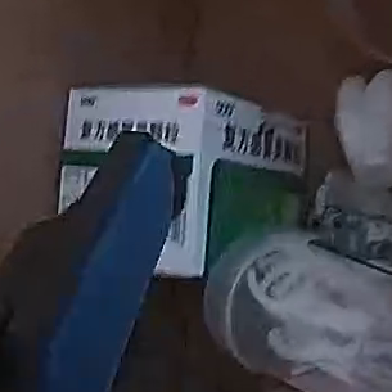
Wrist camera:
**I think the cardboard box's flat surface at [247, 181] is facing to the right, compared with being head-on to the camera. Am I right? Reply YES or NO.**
YES

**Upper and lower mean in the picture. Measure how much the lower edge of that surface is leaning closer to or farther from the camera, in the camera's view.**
6 degrees farther

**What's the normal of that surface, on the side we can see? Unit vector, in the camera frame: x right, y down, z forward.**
(0.74, 0.08, -0.67)

